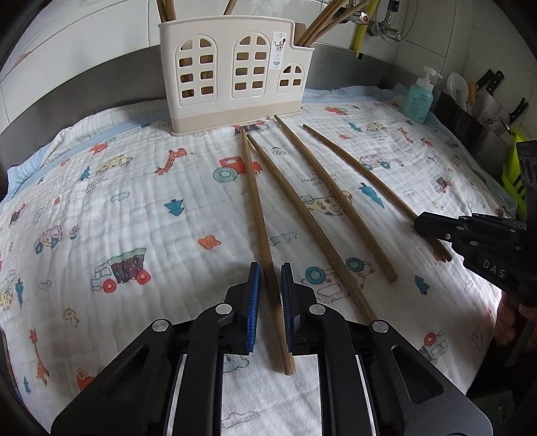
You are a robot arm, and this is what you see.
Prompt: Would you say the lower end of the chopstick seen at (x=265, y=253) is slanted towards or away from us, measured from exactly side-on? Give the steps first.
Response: Ends: lower (x=290, y=375); upper (x=243, y=130)
Axis, upper to lower (right, down, forward): (0.17, 0.80, -0.57)
Result: Towards

